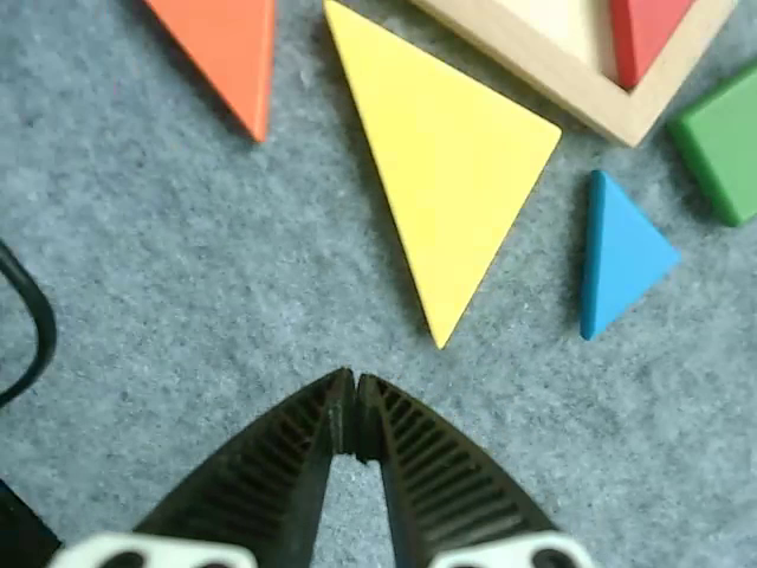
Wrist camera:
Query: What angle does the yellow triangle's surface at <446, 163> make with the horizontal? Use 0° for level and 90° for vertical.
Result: 1 deg
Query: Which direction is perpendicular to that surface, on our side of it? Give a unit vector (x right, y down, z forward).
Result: (0.02, 0.27, -0.96)
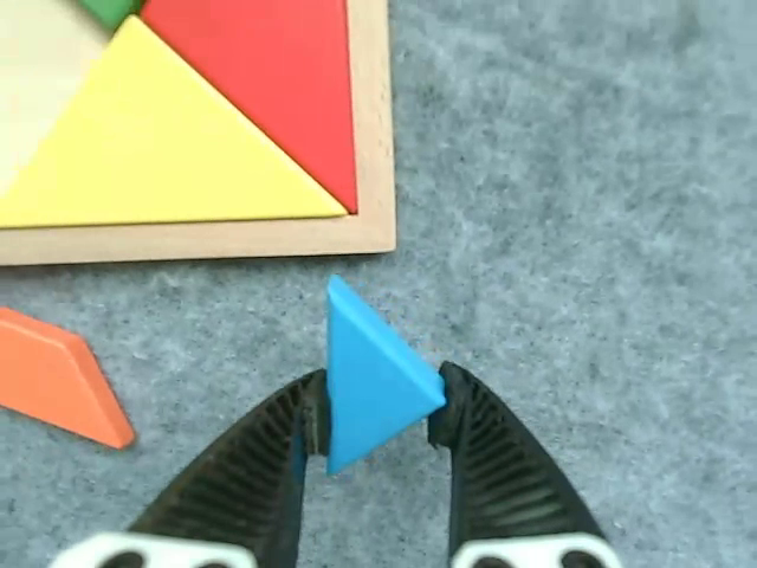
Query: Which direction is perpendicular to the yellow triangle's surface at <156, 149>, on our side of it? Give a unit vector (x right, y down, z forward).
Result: (-0.10, 0.22, -0.97)
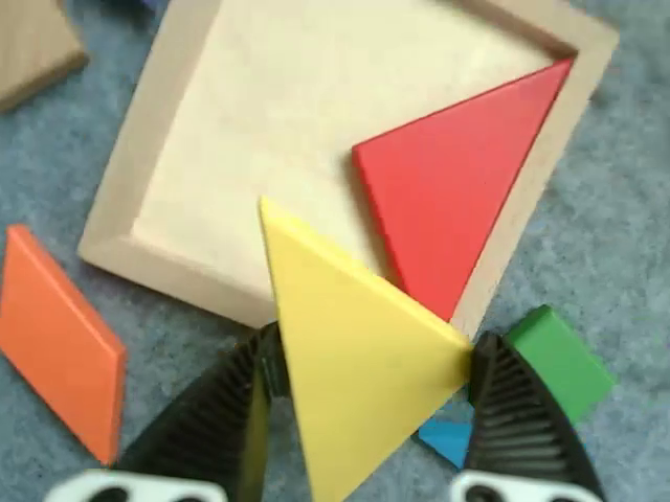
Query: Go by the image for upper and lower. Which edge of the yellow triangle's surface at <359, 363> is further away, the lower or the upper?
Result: the lower edge
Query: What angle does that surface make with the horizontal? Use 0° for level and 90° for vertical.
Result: 17 deg
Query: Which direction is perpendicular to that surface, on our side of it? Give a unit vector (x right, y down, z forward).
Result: (0.16, 0.40, -0.90)
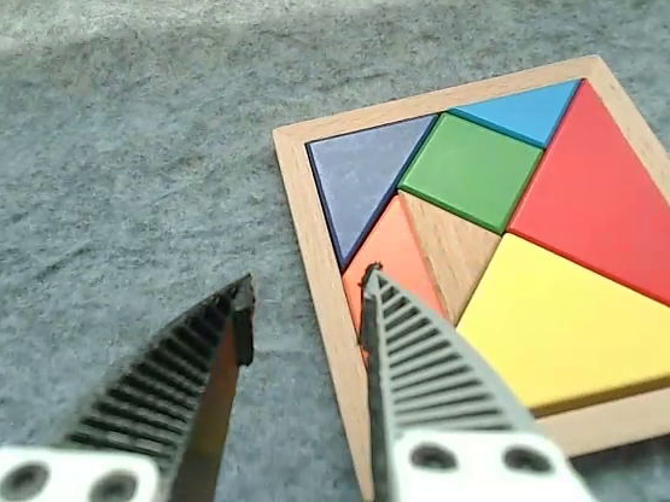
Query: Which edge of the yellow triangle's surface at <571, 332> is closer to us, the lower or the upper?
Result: the lower edge
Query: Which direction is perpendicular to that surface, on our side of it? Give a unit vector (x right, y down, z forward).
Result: (-0.05, -0.42, -0.91)
